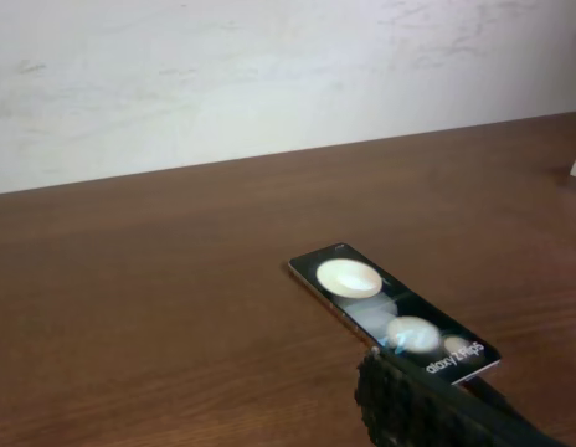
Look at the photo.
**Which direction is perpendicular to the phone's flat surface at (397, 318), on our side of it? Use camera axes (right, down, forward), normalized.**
(0.05, -0.85, -0.52)

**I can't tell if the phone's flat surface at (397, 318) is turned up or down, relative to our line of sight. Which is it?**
up

